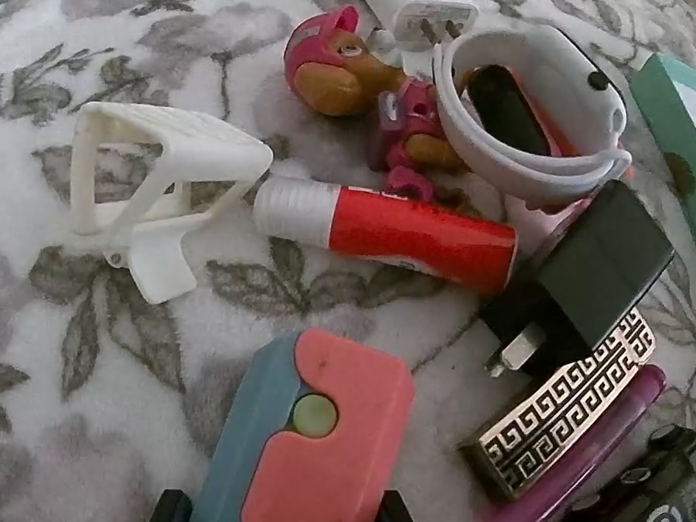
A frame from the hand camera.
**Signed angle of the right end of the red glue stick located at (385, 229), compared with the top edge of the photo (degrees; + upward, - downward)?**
-14

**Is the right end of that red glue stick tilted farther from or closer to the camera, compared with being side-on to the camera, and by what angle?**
Closer to the camera by 2°.

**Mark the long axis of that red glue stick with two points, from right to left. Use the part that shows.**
(514, 266) and (253, 201)

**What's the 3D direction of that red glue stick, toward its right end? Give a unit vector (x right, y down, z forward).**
(0.97, 0.23, -0.09)

